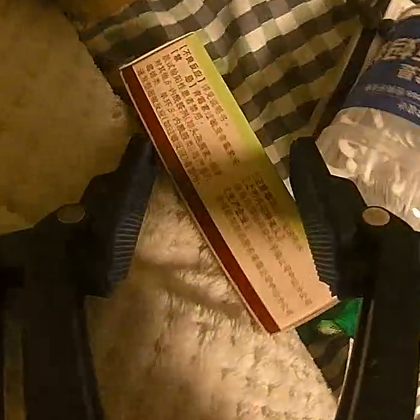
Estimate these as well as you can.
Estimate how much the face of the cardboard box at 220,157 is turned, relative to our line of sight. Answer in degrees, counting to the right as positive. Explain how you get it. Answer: Normal (right, down, forward): x=-0.07, y=0.04, z=-1.00
Result: -3
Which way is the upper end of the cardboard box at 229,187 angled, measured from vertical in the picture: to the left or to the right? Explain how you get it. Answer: Ends: upper 156,49; lower 308,319
Result: to the left
